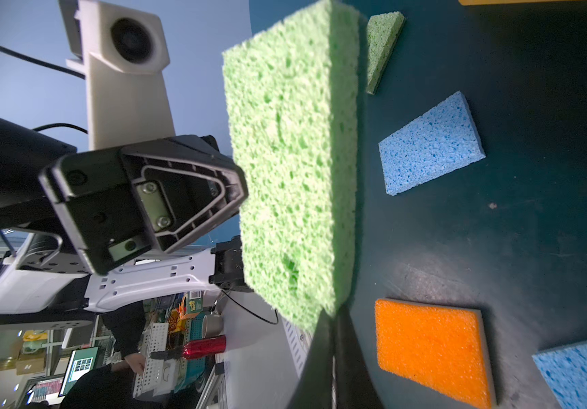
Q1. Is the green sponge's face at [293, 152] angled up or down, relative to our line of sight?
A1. down

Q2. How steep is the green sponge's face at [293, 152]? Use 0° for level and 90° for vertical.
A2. 24°

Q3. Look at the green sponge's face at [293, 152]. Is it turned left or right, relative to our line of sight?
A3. left

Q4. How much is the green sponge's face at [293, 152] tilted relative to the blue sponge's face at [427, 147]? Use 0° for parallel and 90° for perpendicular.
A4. 24°

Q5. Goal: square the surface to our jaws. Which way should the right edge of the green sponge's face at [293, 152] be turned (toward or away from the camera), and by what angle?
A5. turn it away from the camera by 42°

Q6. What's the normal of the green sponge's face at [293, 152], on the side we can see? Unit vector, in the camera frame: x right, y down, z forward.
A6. (-0.76, 0.24, -0.60)

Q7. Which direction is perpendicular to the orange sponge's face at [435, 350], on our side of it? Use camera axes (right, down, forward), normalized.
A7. (-0.87, -0.17, -0.45)

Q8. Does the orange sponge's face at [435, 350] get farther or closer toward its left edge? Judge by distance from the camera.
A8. farther

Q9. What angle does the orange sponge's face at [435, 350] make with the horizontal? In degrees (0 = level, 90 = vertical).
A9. 2°

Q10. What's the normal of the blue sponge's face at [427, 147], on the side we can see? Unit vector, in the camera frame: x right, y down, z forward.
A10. (-0.88, -0.14, -0.45)

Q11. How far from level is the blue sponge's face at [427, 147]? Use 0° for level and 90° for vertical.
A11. 2°

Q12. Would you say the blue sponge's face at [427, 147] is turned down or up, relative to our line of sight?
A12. up

